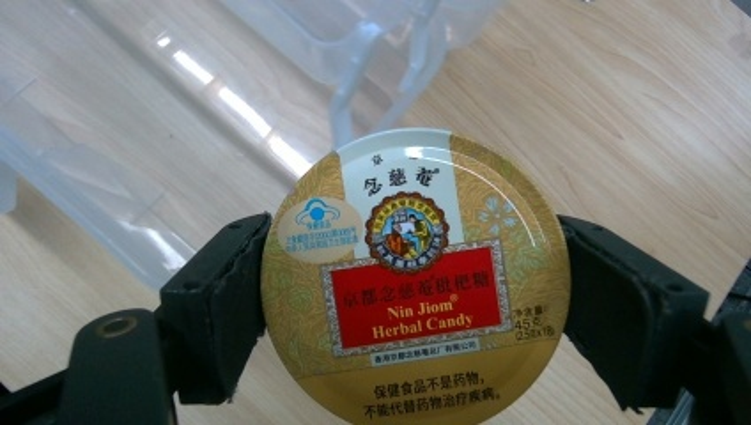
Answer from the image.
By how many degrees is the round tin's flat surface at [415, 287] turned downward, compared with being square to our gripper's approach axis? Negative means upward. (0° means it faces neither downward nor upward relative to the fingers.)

-17

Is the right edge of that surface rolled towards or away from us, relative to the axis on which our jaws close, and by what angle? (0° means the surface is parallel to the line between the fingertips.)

0°

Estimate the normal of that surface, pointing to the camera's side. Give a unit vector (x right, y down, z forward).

[0.00, 0.02, -1.00]

